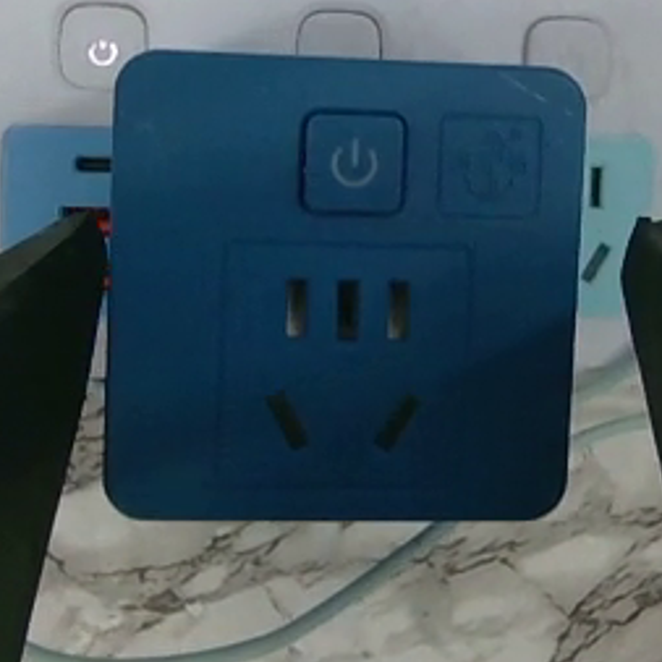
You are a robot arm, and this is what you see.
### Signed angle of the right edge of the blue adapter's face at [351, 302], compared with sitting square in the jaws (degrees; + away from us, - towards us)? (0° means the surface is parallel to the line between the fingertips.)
7

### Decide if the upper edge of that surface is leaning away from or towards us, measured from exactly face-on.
Towards us.

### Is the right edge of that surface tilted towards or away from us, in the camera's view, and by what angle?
Away from us by 3 degrees.

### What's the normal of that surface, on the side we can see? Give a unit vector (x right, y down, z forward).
(0.04, 0.26, -0.97)

